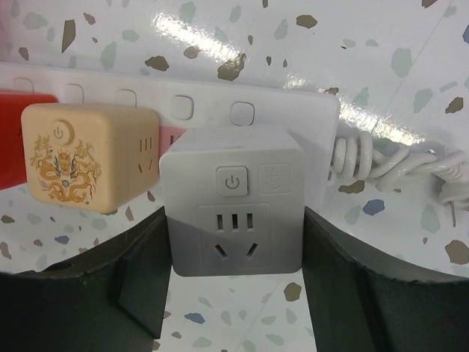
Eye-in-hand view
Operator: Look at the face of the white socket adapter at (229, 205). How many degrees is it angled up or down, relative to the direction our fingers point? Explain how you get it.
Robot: Normal (right, down, forward): [-0.02, 0.27, -0.96]
Fingers: [0.01, -0.77, 0.64]
Result: up by 34°
